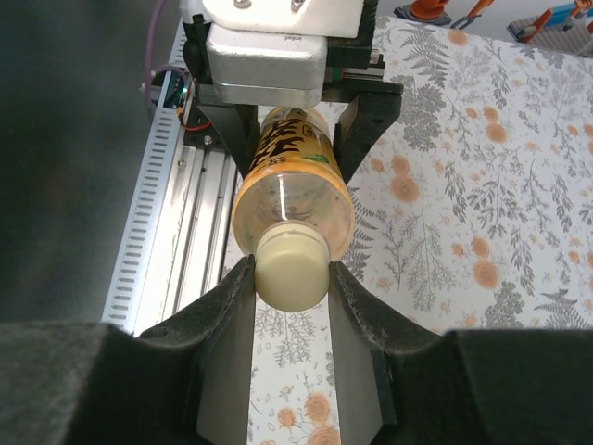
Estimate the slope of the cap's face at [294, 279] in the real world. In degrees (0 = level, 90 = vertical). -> 45 deg
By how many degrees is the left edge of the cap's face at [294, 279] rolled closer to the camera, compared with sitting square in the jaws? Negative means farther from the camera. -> 3
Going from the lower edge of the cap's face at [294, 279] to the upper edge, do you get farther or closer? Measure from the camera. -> closer
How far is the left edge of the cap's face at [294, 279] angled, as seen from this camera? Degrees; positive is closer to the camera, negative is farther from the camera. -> 2
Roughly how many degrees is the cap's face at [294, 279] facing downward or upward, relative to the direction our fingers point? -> 26 deg upward
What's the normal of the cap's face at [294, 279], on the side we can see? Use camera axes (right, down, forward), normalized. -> x=0.04, y=0.41, z=-0.91
